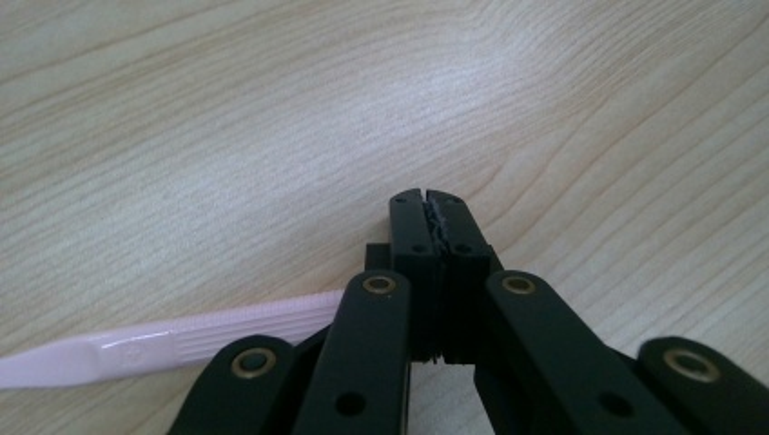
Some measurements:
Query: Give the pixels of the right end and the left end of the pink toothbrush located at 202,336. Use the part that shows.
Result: 344,304 and 0,381
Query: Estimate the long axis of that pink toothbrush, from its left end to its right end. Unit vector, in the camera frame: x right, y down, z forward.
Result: [0.97, -0.19, 0.14]
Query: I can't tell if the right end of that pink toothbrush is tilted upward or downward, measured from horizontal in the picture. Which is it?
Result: up
